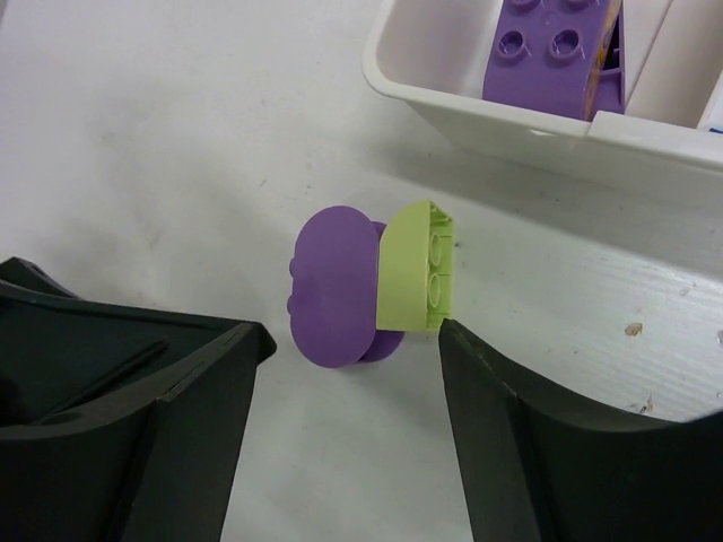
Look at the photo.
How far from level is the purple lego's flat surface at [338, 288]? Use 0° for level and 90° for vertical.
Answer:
1°
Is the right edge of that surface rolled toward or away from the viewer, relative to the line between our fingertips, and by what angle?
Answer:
26° toward the viewer
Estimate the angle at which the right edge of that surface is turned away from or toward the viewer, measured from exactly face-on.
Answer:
30° toward the viewer
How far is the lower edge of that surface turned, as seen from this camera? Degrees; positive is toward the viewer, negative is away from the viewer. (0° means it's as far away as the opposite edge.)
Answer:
4
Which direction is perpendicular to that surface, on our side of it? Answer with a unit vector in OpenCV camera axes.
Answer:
x=-0.46, y=-0.09, z=-0.89
